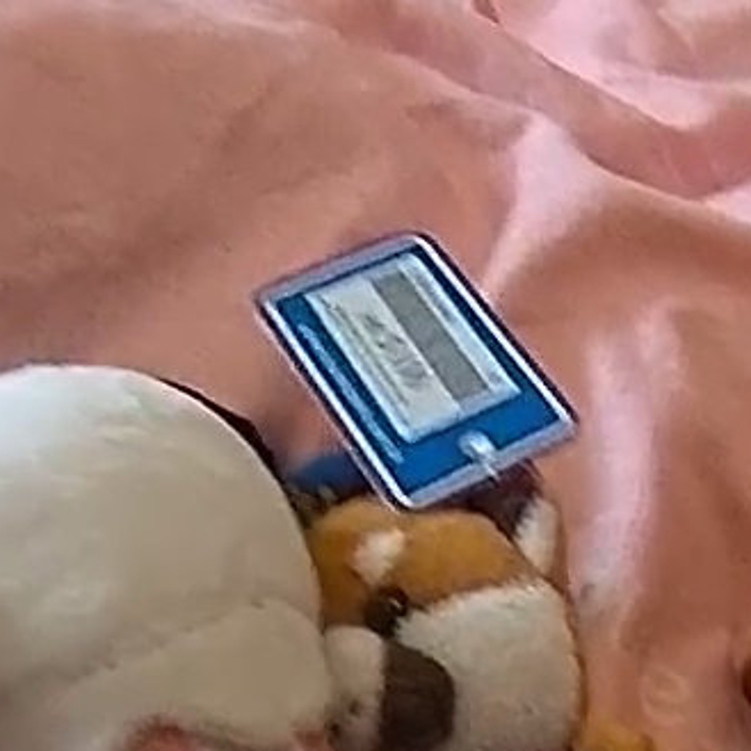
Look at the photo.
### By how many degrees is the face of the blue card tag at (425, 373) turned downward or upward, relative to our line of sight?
Up by 39°.

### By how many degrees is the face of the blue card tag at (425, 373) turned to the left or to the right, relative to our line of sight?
Left by 3°.

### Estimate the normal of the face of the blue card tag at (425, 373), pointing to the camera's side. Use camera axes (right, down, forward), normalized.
[-0.06, -0.62, -0.78]

